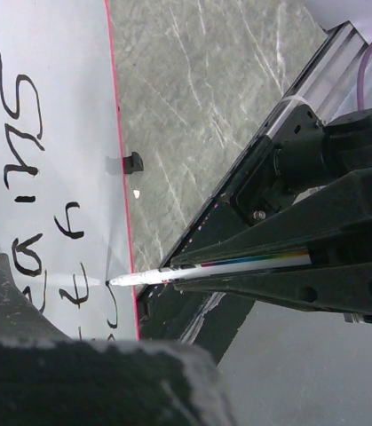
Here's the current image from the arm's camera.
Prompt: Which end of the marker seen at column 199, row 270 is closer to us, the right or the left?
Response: the right end

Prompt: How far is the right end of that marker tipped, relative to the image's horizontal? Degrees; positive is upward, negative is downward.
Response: 7

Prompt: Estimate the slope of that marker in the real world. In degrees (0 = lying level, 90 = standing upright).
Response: 60°

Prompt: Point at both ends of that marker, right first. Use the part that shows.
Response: column 309, row 256 and column 108, row 282

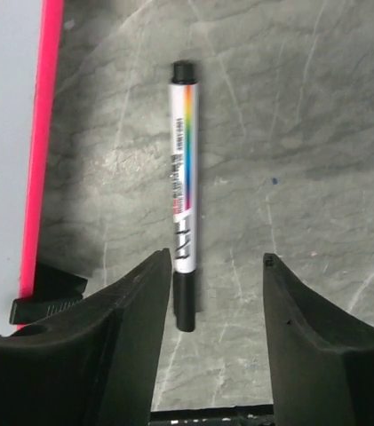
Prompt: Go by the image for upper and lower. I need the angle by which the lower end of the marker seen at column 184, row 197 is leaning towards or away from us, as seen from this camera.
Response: away from us by 30°

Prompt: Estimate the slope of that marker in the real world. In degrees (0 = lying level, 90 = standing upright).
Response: 2°

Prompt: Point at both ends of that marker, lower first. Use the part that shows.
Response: column 184, row 331 and column 185, row 60

